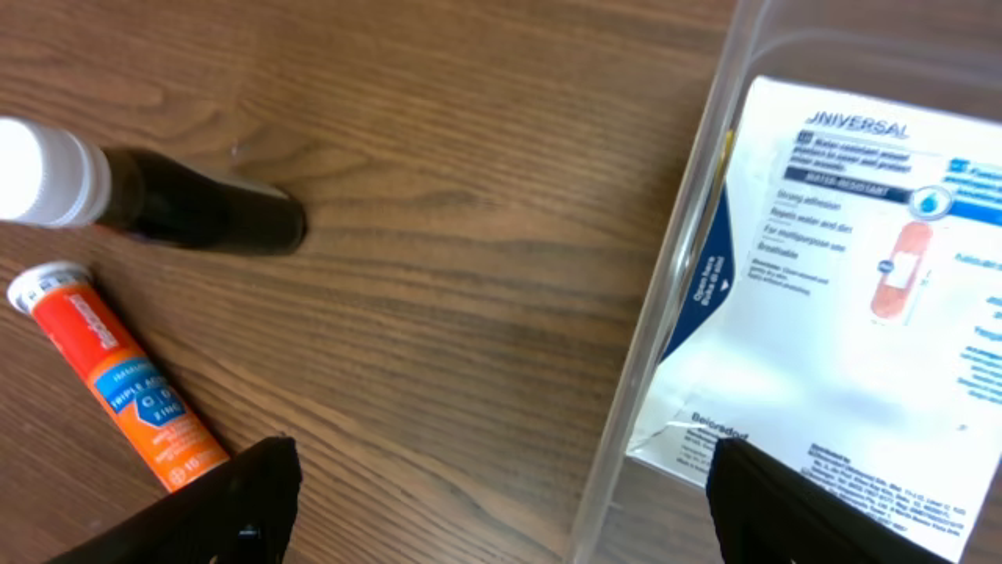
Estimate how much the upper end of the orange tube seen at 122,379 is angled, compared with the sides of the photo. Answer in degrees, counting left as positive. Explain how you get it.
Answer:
Ends: upper 37,267; lower 199,480
Result: 37
